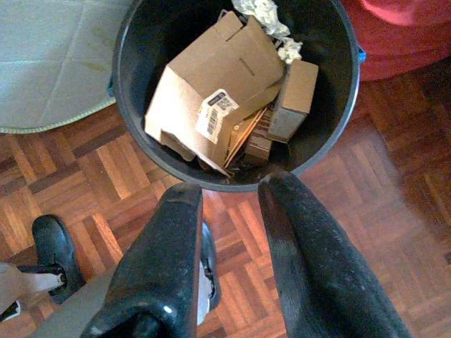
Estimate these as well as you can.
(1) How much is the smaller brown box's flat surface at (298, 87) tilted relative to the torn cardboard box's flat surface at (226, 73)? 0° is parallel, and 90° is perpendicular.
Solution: 58°.
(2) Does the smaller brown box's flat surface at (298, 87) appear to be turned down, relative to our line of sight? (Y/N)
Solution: N
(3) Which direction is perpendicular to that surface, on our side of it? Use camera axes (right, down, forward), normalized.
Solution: x=-0.07, y=-0.19, z=-0.98
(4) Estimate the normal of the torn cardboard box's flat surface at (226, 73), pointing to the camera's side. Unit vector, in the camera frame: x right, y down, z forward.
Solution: x=0.03, y=0.73, z=-0.68
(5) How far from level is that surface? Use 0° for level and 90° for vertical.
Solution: 48°.
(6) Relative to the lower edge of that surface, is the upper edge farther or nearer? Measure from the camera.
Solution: Nearer.
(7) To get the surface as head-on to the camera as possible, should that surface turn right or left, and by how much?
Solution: Turn it 2° left.
